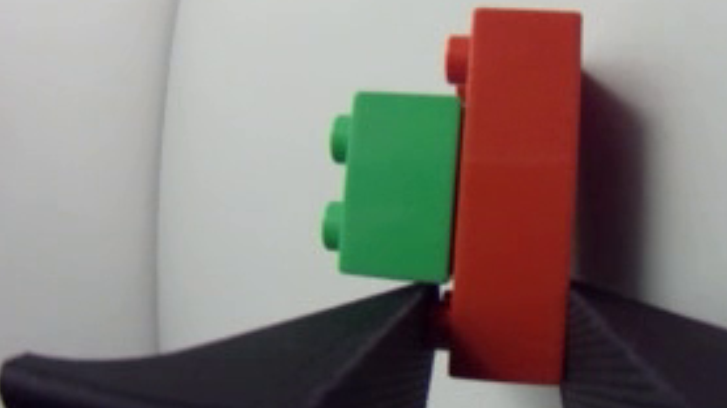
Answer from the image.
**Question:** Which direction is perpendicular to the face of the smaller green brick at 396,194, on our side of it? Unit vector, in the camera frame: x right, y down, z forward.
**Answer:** x=-0.35, y=-0.04, z=-0.94

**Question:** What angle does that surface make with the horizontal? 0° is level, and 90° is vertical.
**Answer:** 42 degrees

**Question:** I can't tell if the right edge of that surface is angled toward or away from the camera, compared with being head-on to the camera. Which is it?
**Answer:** toward

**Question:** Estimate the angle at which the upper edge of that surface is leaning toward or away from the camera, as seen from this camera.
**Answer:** 3 degrees away

